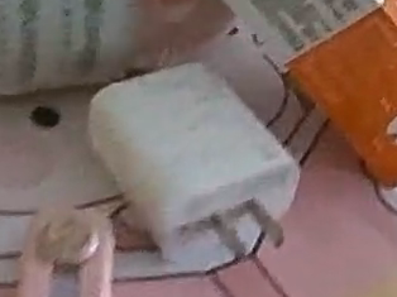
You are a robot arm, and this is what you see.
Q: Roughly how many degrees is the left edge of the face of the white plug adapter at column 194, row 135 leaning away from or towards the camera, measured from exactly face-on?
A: 11 degrees towards the camera
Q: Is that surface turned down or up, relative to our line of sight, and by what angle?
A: 46 degrees up
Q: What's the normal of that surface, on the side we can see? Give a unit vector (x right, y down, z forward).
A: [0.14, -0.70, -0.70]
